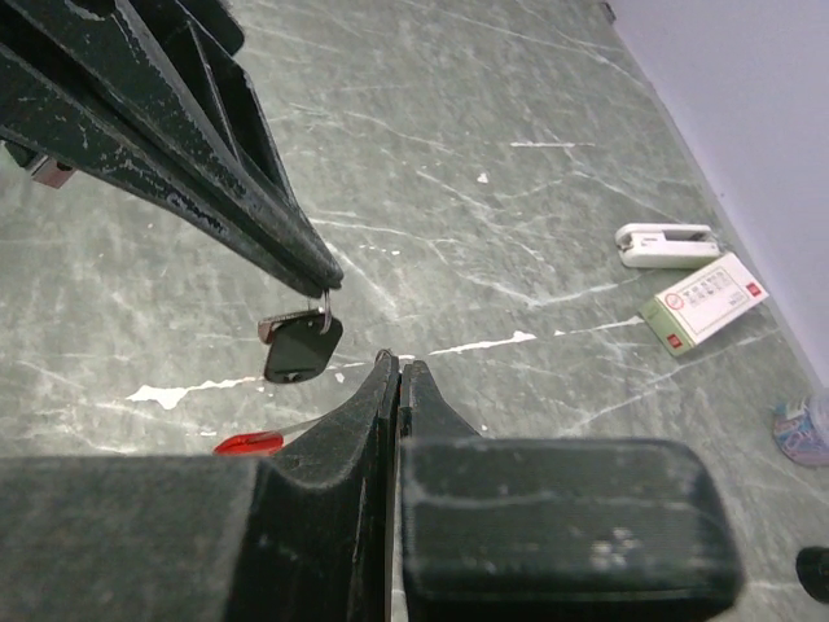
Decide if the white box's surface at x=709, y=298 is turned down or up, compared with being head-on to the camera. up
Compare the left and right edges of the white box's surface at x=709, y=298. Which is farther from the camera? the right edge
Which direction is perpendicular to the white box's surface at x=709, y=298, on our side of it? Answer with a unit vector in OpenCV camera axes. x=0.13, y=-0.43, z=-0.89
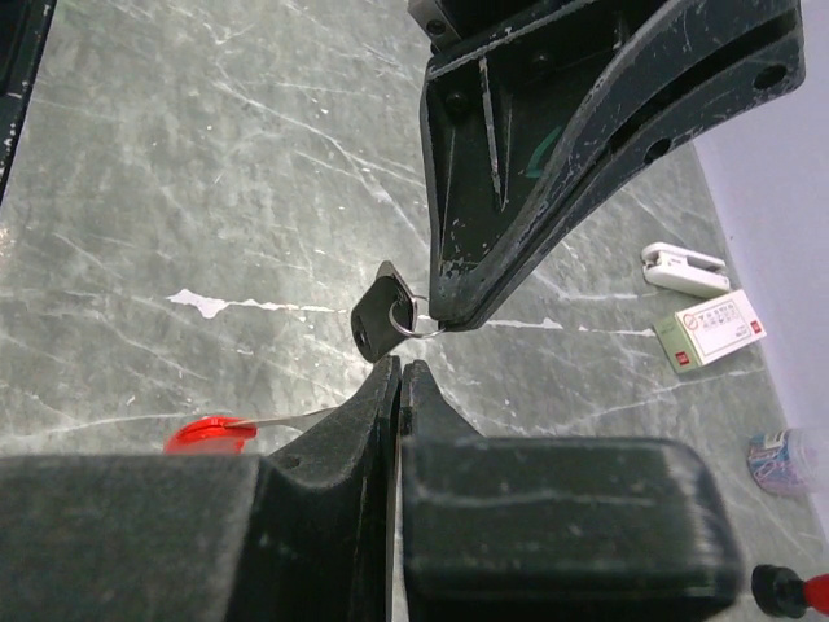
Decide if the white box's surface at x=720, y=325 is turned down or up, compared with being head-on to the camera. up
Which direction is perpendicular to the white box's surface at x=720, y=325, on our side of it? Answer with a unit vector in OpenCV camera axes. x=0.33, y=-0.36, z=-0.87
